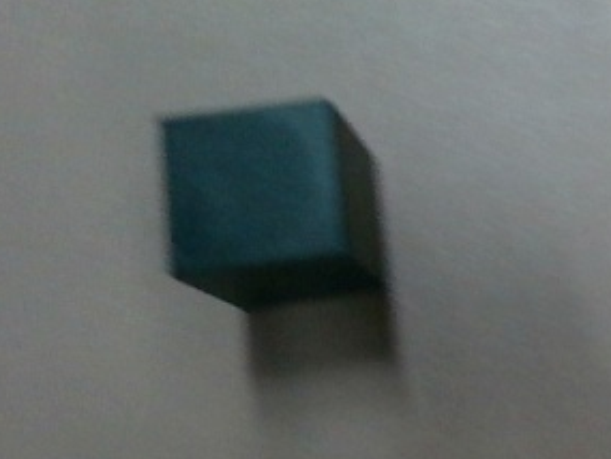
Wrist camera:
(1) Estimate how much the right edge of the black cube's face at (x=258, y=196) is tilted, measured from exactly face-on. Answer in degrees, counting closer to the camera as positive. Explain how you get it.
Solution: Normal (right, down, forward): x=-0.31, y=-0.28, z=-0.91
Result: 22
